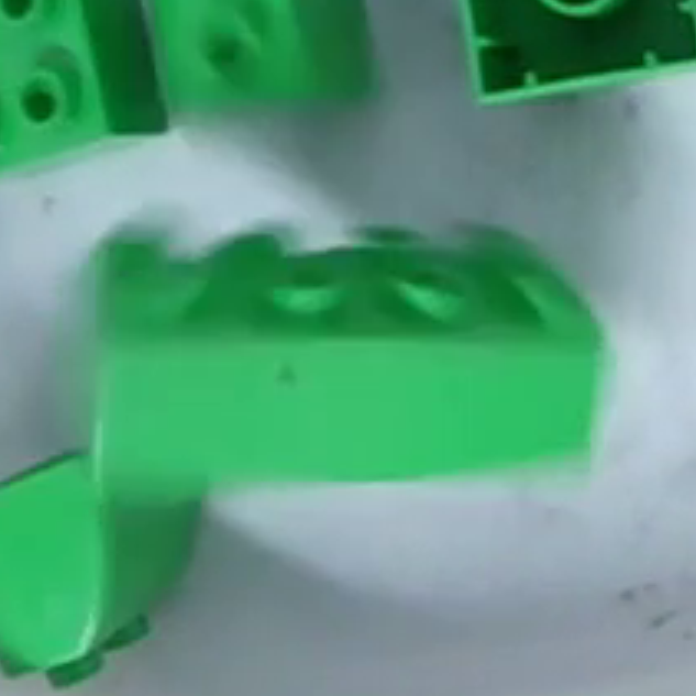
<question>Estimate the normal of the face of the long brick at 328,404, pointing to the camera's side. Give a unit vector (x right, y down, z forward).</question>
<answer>(-0.06, 0.39, -0.92)</answer>
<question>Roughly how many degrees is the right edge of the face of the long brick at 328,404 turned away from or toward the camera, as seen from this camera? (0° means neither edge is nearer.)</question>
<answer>toward by 5 degrees</answer>
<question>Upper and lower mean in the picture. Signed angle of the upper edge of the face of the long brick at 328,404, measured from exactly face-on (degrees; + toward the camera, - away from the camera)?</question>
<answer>26</answer>
